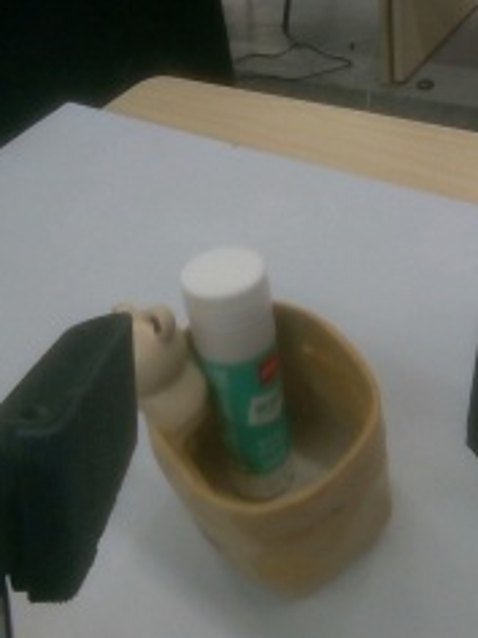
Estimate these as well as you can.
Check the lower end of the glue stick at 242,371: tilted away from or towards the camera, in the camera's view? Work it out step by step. Ends: lower 269,497; upper 217,249
Axis, upper to lower (right, down, forward): (0.16, 0.80, 0.57)
Result: Away
